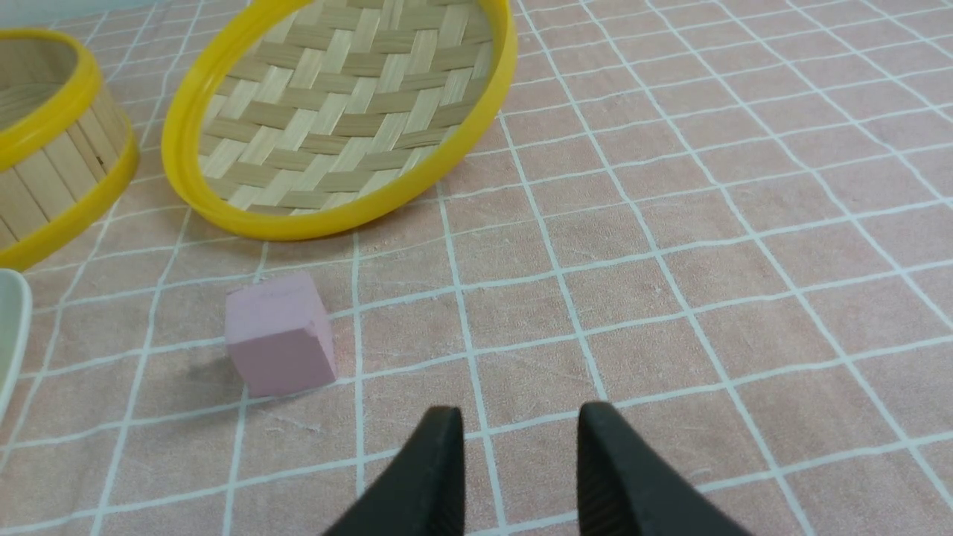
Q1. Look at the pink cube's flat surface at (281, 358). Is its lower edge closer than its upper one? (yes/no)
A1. No

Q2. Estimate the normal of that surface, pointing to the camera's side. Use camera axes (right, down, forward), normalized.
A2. (0.20, 0.63, -0.75)

